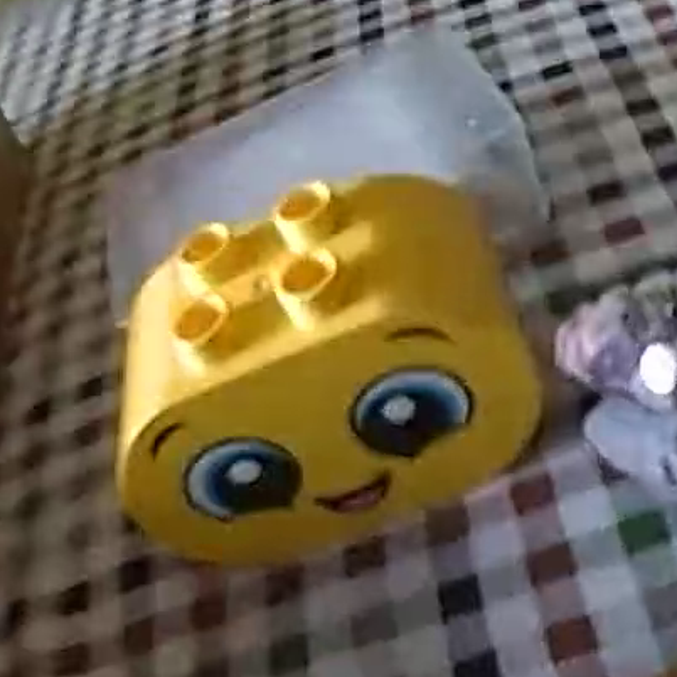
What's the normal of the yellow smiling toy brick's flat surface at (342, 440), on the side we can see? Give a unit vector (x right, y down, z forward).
x=0.08, y=0.64, z=-0.76

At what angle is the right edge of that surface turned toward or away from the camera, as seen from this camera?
8° away

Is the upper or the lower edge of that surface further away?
lower

